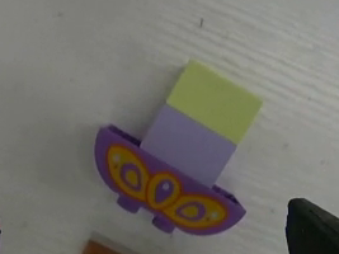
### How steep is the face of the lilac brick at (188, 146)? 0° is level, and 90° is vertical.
1°

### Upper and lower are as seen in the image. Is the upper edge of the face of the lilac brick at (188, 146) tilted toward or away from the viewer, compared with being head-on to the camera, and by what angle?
Toward the viewer by 5°

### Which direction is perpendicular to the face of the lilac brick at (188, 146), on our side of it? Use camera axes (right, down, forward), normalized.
x=0.01, y=0.06, z=-1.00

